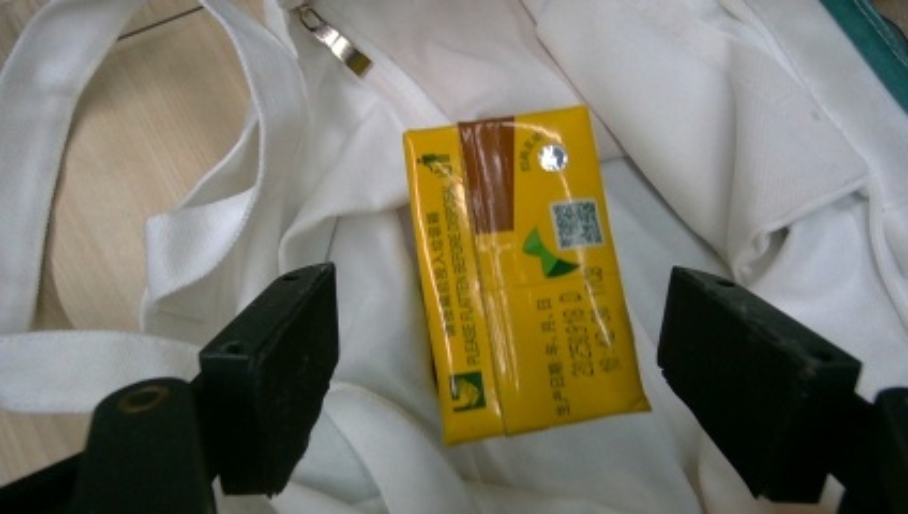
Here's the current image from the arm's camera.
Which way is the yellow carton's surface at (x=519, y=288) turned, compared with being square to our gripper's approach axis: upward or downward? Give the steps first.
Normal (right, down, forward): x=0.02, y=-0.17, z=-0.98
Fingers: x=-0.01, y=-0.31, z=0.95
Result: Up
